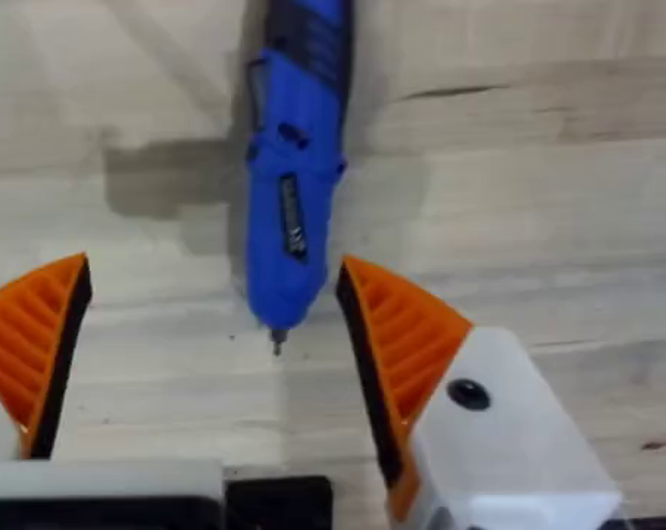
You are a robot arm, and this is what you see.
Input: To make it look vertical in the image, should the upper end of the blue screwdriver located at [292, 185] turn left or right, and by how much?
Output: turn it left by 4°
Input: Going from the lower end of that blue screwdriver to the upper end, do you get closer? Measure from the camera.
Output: yes
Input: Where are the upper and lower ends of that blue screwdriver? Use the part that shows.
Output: [305, 0] and [279, 354]
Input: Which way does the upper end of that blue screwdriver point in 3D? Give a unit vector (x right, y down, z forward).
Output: (0.10, -0.94, -0.33)
